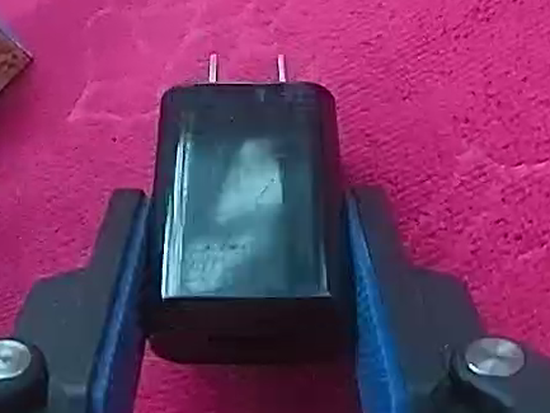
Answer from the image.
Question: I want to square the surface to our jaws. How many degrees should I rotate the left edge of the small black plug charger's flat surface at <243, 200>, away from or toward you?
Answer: turn it toward me by 4°

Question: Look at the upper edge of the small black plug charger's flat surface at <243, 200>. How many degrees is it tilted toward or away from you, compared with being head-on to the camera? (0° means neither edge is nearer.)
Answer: away from me by 37°

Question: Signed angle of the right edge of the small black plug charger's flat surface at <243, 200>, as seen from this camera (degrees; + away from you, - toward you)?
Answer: -4

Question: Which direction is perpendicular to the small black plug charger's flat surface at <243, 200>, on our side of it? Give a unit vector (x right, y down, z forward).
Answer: [-0.03, -0.59, -0.80]

